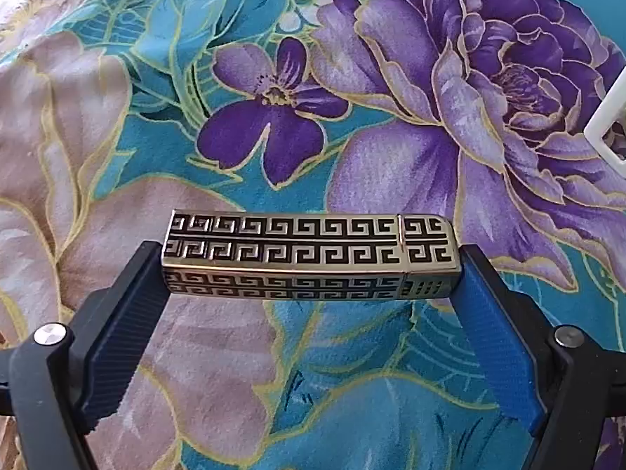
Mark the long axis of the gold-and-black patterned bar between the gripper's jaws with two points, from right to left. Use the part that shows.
(x=460, y=254) and (x=162, y=252)
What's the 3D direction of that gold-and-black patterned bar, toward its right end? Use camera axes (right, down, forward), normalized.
(1.00, 0.01, 0.03)
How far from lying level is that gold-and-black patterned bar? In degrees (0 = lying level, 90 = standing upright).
2°.
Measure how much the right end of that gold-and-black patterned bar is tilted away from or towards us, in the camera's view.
2° away from us.
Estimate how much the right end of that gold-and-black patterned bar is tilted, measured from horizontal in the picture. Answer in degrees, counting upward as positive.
-1
